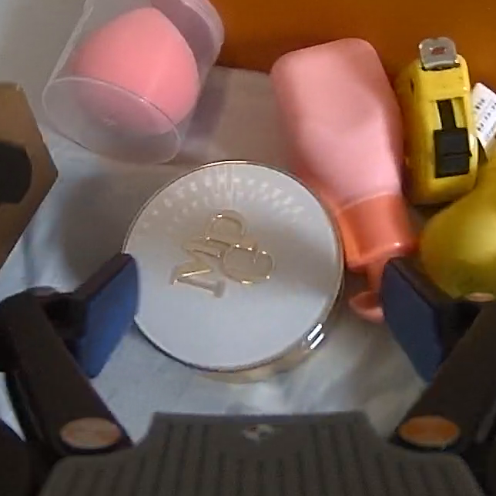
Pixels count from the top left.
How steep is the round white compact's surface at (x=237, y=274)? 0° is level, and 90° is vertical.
2°

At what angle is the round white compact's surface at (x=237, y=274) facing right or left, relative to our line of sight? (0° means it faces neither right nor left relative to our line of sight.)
Left by 7°

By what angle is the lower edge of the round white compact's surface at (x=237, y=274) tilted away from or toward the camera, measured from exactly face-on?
Toward by 21°

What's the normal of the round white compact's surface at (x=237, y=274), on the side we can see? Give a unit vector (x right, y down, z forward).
x=-0.10, y=-0.39, z=-0.91

